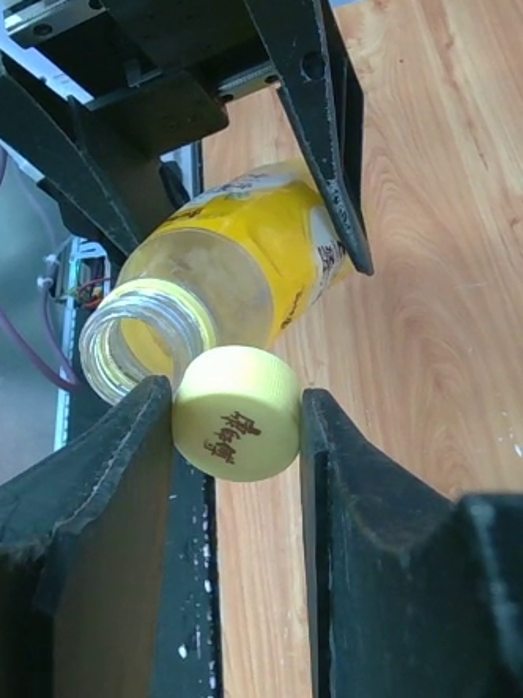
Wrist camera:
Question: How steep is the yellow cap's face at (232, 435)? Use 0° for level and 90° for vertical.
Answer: 61°

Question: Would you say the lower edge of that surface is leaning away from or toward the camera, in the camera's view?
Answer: Away from the camera

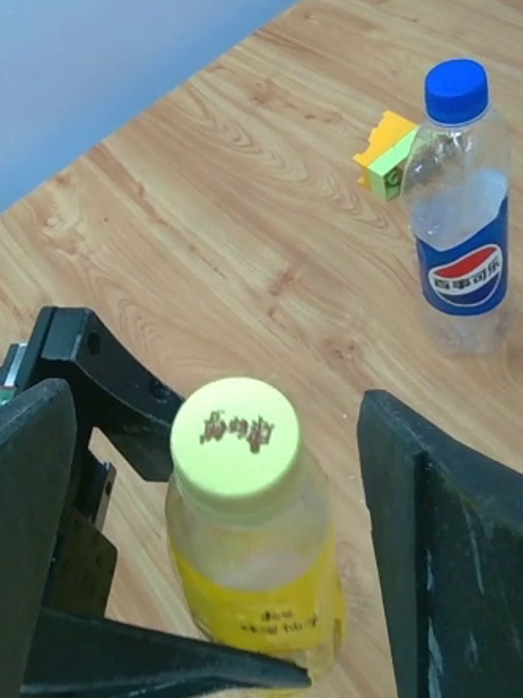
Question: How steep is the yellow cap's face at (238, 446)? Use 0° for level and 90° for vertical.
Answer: 8°

